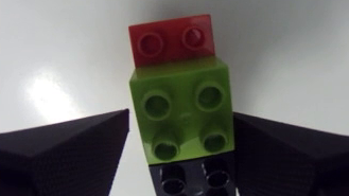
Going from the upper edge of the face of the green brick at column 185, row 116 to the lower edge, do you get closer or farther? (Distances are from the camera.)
Farther
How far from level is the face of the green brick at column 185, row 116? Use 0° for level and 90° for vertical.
2 degrees
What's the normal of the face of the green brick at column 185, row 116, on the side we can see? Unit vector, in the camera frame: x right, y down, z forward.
[0.05, 0.33, -0.94]
